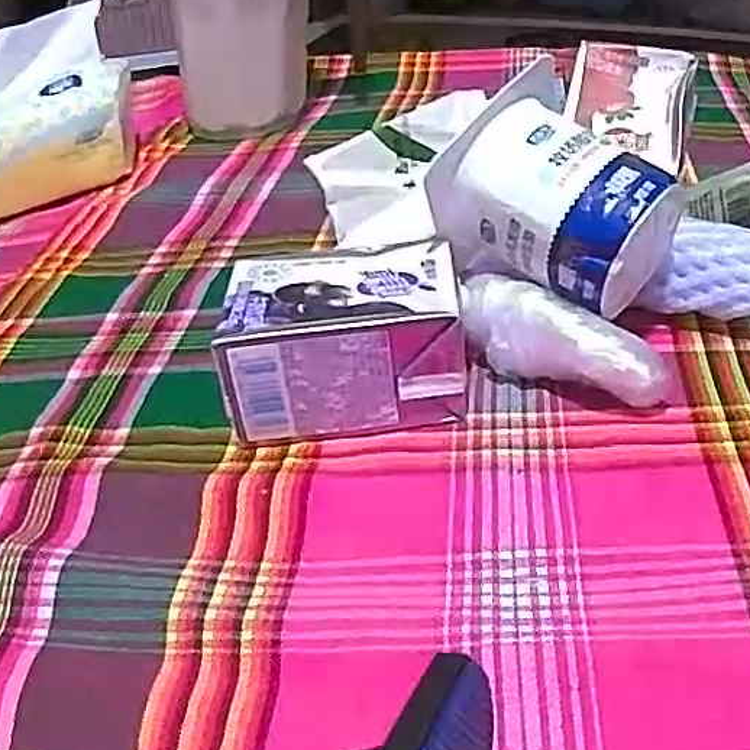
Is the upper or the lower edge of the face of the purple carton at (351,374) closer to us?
Upper
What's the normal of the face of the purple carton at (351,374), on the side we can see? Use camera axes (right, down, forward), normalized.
x=0.02, y=0.51, z=-0.86
